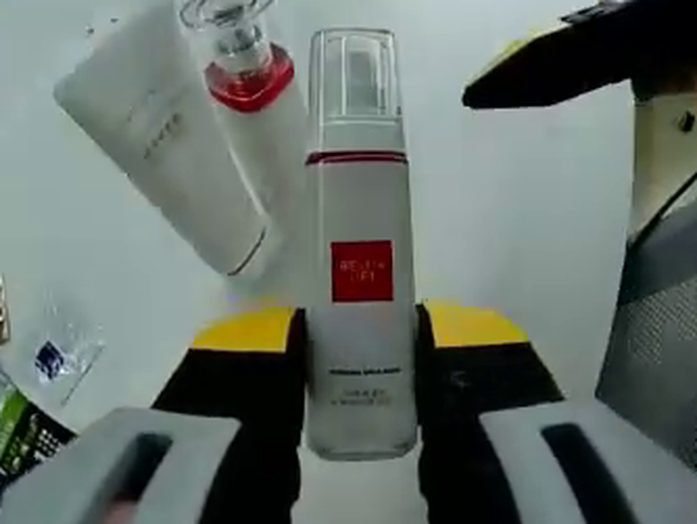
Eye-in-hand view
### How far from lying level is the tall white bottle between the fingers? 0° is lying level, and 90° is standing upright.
21 degrees.

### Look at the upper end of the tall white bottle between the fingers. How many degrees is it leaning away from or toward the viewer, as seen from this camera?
7 degrees away.

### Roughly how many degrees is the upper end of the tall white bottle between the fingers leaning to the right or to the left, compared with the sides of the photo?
0 degrees.

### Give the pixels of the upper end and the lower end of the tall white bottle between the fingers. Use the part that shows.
357,29 and 359,458

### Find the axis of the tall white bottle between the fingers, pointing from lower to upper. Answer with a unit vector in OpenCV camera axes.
(0.00, -1.00, 0.05)

